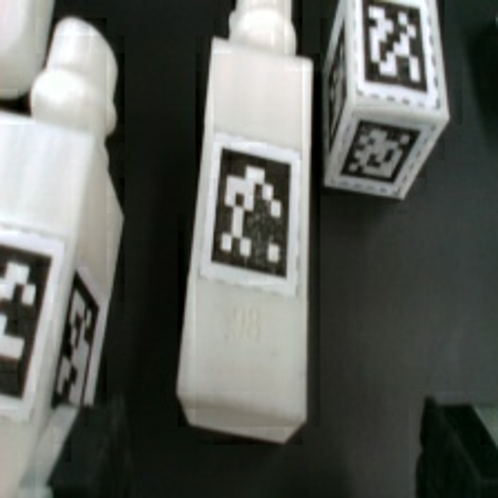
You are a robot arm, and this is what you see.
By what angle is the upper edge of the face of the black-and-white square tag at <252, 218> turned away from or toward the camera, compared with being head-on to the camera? 28° away
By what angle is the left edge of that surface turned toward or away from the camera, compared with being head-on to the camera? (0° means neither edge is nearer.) 5° toward
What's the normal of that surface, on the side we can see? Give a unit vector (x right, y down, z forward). (0.07, -0.42, -0.90)
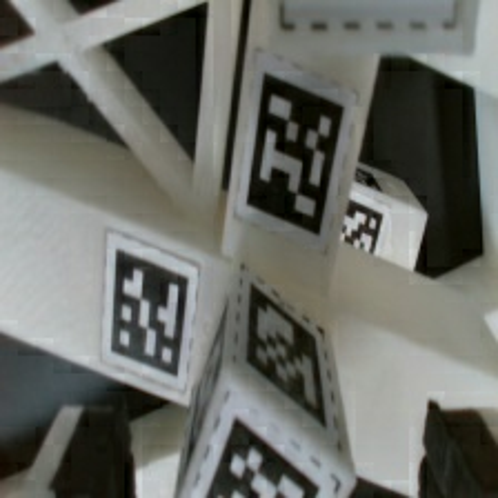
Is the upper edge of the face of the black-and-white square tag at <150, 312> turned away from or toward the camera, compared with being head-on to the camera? toward
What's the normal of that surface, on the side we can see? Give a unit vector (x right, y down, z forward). (-0.05, 0.42, -0.90)
